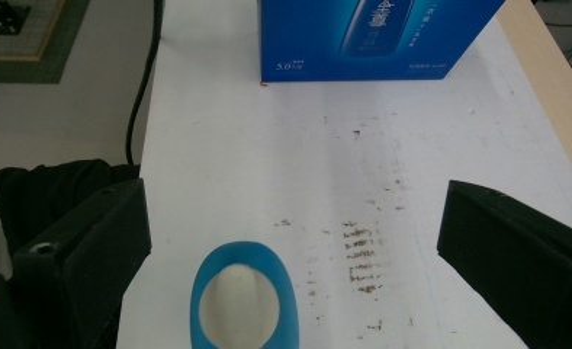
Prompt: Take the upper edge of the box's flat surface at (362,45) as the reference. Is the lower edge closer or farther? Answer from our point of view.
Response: farther

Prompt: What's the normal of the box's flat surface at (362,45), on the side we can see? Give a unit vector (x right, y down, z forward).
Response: (0.06, 0.91, -0.41)

